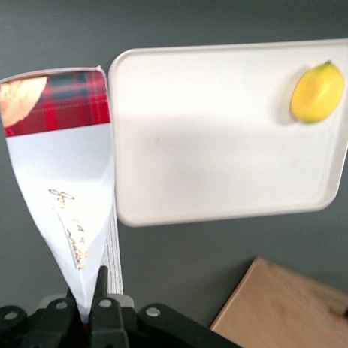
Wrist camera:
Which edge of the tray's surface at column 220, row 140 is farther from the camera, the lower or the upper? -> Lower.
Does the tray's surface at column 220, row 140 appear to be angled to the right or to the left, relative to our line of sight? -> Right.
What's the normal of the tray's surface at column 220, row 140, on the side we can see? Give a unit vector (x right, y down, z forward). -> [0.29, 0.28, -0.92]
